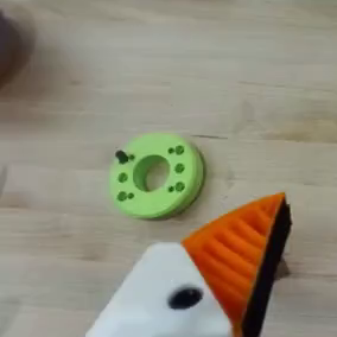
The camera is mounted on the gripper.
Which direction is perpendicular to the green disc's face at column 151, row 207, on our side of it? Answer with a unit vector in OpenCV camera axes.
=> [-0.49, -0.30, -0.82]
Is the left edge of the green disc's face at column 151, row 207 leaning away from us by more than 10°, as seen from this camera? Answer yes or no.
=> yes
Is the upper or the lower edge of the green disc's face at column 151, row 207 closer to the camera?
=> lower
